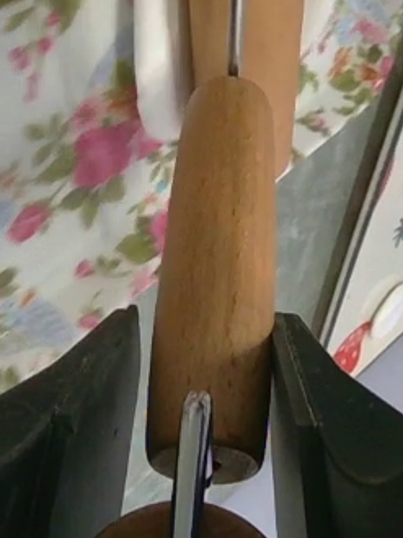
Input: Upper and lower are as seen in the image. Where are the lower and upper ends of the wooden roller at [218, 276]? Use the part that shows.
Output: [209, 481] and [227, 77]
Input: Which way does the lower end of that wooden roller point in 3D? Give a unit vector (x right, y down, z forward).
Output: x=-0.05, y=0.83, z=-0.56
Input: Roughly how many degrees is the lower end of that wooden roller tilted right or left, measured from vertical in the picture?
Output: Left by 3°
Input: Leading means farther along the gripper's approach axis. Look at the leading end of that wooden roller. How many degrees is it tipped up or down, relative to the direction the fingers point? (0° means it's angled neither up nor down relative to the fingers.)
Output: Up by 4°
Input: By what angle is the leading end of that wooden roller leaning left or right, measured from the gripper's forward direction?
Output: Right by 1°
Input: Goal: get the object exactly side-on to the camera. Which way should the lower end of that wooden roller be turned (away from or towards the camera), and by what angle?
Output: Turn it away from the camera by 36°
